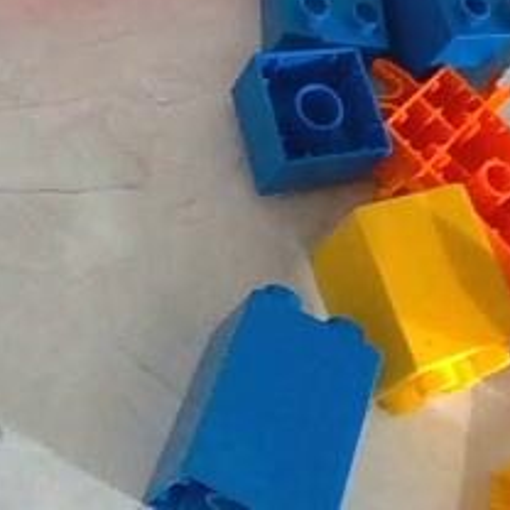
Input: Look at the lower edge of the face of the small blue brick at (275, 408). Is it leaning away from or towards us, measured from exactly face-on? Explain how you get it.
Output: Normal (right, down, forward): x=0.31, y=-0.33, z=-0.89
Result: Towards us
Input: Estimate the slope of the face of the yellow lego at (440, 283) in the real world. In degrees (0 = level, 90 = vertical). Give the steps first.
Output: Normal (right, down, forward): x=0.25, y=-0.34, z=-0.90
Up: x=0.32, y=-0.34, z=-0.88
Result: 4°
